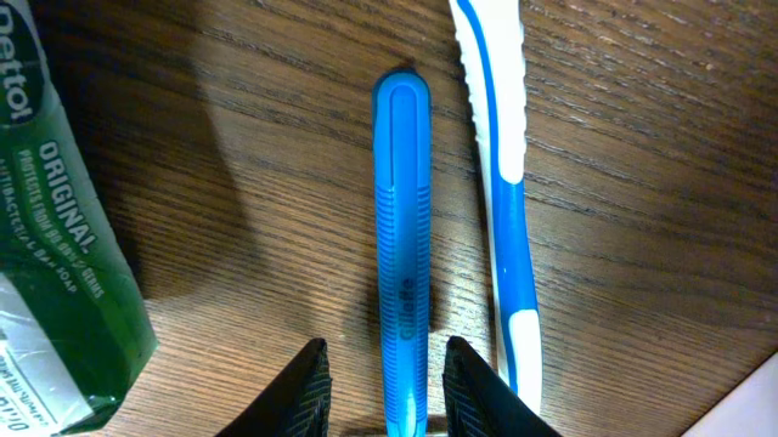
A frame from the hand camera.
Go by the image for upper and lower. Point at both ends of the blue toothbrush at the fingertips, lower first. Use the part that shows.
(405, 436) and (400, 71)

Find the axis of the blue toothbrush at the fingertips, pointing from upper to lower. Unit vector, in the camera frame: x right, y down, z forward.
[0.03, 0.93, 0.36]

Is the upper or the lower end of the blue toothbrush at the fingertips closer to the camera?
Upper.

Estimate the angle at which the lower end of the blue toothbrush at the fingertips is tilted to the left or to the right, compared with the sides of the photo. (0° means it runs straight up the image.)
1 degree right.

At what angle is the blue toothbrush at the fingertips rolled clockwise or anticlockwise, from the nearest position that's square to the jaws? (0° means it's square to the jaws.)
2 degrees anticlockwise.

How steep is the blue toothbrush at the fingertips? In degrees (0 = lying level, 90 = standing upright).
5 degrees.

